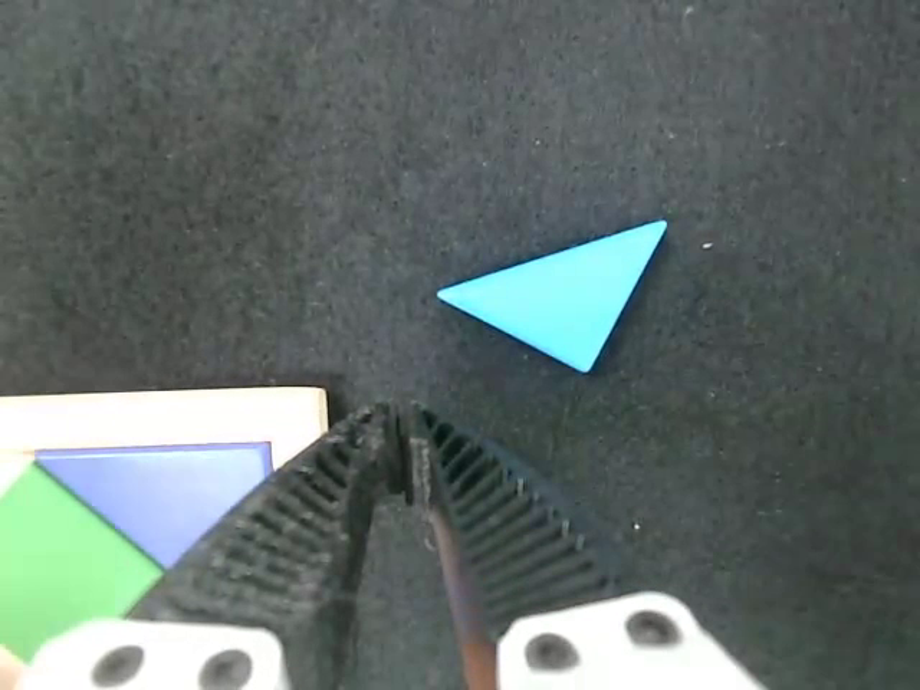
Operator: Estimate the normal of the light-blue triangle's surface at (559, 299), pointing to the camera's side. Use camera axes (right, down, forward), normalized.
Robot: [-0.08, 0.04, -1.00]
